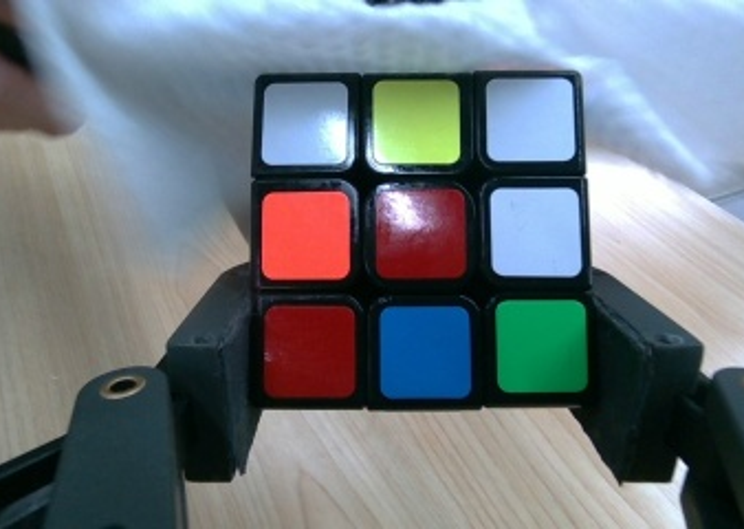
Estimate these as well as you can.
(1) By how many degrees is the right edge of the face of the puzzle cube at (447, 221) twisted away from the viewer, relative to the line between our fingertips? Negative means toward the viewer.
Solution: -1
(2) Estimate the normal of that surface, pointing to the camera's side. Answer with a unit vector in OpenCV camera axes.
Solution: (-0.01, -0.02, -1.00)
